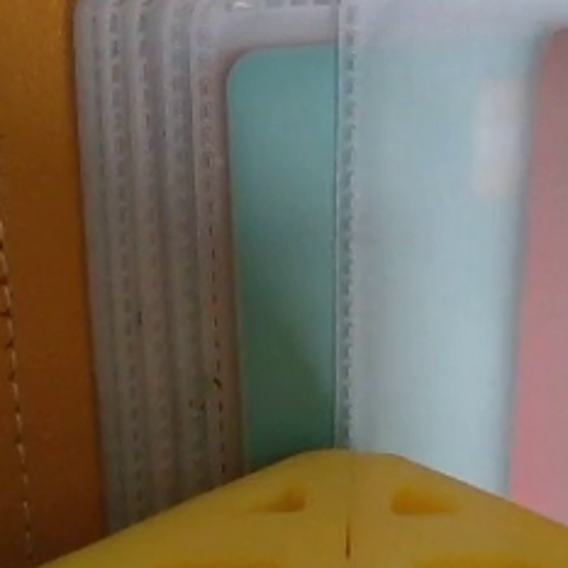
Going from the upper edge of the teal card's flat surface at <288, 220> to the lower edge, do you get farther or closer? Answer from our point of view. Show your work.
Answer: Normal (right, down, forward): x=0.25, y=0.32, z=-0.91
Result: Farther.
